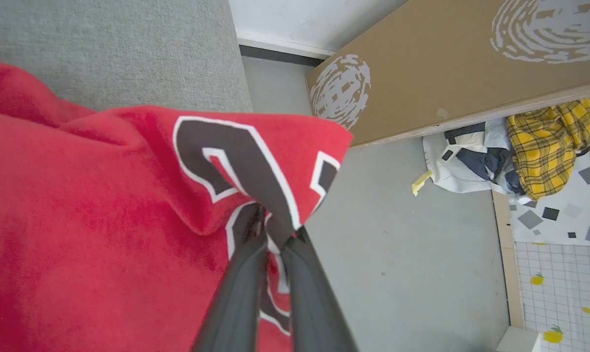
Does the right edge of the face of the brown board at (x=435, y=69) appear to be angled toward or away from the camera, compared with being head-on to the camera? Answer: Toward.
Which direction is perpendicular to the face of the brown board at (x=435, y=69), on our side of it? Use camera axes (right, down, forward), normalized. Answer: (-0.77, 0.14, -0.62)
